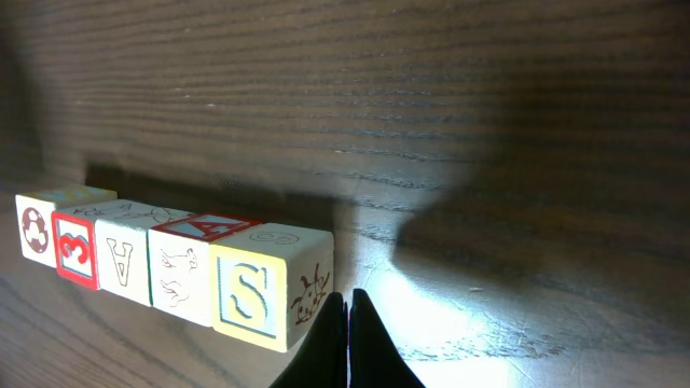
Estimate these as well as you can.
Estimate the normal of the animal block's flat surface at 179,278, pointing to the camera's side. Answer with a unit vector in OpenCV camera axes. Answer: x=-0.42, y=0.14, z=-0.90
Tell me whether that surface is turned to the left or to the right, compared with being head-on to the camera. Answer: Left
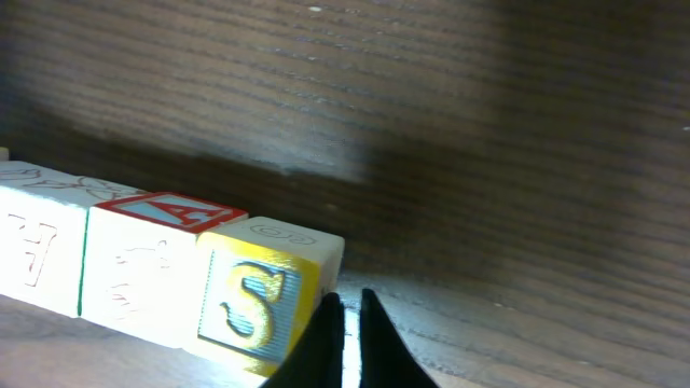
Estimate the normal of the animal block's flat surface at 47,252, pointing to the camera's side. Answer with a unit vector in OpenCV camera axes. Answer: x=-0.19, y=0.08, z=-0.98
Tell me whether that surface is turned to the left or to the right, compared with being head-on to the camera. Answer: Left
